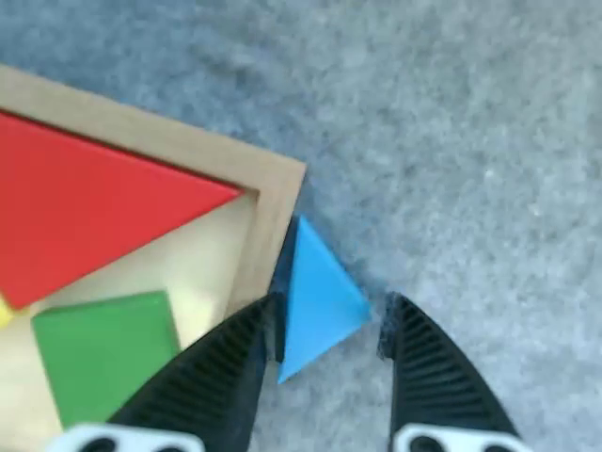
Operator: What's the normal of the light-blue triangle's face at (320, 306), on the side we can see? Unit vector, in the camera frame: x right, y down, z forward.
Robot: [0.00, 0.11, -0.99]
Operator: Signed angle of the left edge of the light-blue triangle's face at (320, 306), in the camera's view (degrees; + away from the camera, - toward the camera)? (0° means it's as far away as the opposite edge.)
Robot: -3
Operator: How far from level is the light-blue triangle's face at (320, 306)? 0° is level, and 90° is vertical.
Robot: 3°
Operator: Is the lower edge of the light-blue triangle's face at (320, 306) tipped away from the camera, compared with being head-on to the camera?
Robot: yes
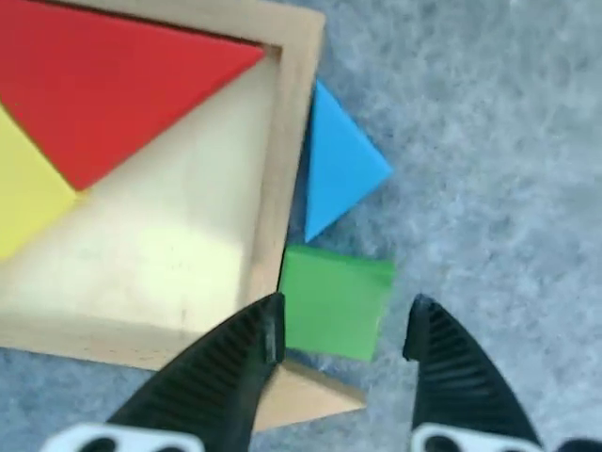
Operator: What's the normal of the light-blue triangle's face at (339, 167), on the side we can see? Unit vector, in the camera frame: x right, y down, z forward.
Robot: [-0.05, 0.31, -0.95]
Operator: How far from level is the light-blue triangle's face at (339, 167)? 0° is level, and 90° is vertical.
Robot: 1°
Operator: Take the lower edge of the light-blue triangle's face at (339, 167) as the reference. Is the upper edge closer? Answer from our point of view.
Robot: yes
